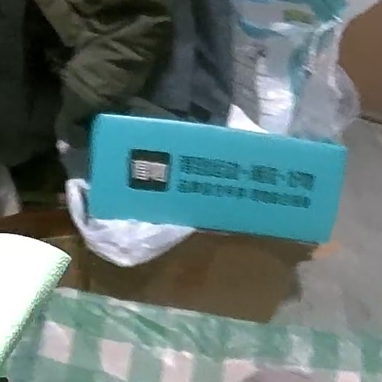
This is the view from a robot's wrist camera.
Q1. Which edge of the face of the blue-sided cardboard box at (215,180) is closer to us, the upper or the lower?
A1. The upper edge

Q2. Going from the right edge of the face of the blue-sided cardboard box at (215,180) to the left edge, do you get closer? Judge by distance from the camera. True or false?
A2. True

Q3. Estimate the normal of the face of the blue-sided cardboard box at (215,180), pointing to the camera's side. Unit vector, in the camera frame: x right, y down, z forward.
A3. (0.12, 0.32, -0.94)

